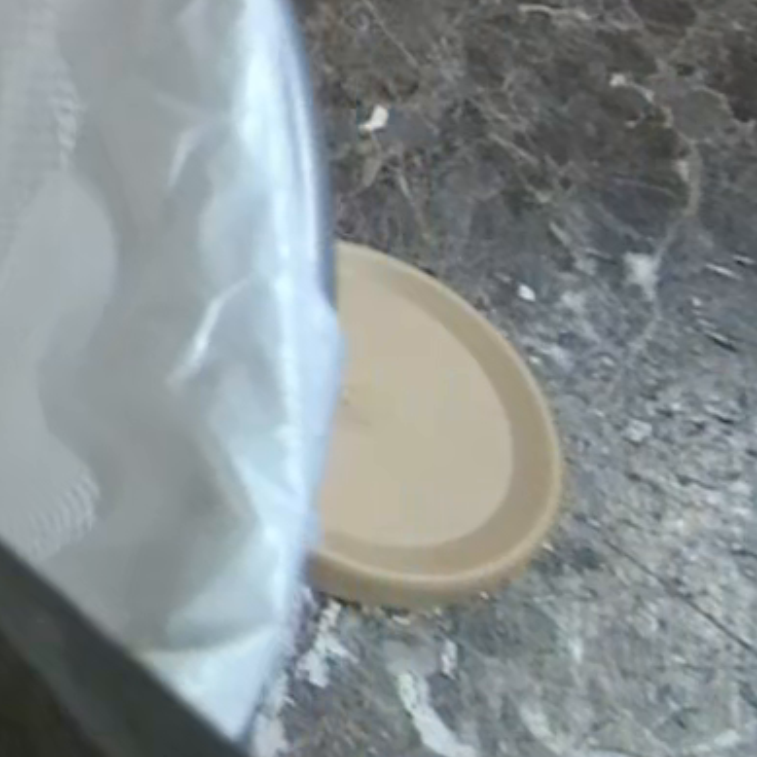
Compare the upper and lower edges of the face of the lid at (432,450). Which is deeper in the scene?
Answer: the upper edge
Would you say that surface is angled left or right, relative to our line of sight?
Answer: right
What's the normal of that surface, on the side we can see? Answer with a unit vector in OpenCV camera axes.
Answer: (0.33, -0.26, -0.91)
